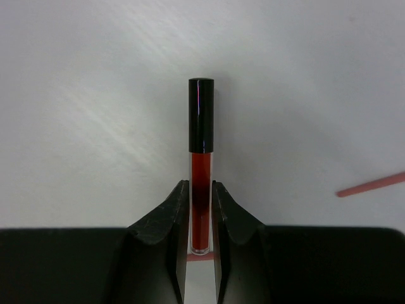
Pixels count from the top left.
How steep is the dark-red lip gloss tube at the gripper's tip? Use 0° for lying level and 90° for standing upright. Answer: 2 degrees.
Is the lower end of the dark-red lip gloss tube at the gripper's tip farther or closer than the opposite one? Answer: Farther.
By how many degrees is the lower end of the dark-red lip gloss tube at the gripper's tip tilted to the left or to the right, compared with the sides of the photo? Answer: 0 degrees.
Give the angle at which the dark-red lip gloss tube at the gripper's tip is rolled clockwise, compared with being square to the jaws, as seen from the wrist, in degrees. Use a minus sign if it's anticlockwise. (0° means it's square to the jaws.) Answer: 1
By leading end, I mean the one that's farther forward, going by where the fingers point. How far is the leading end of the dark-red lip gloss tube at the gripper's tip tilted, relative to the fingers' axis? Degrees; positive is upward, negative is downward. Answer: 56
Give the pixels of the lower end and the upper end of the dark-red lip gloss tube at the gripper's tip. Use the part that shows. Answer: <200, 254> and <200, 78>
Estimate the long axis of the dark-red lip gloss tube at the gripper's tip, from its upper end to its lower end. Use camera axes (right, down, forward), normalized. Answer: x=0.00, y=0.96, z=0.27
